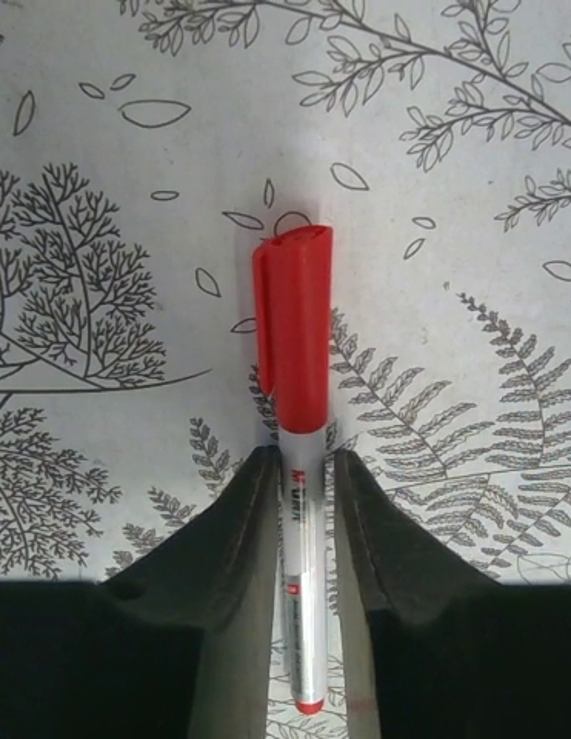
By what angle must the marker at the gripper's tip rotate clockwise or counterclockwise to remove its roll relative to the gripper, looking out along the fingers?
turn it clockwise by 1°
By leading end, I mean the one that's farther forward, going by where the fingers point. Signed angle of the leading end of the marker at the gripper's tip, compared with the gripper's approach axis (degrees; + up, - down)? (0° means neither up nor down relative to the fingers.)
70
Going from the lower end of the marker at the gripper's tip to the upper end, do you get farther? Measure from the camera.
no
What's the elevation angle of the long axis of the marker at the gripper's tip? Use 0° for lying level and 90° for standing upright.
0°
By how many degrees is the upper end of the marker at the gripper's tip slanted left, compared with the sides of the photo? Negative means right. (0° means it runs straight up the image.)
2
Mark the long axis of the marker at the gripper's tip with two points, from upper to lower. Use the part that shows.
(293,227) and (307,713)
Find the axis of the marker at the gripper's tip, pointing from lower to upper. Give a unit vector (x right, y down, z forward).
x=-0.03, y=-0.87, z=-0.49
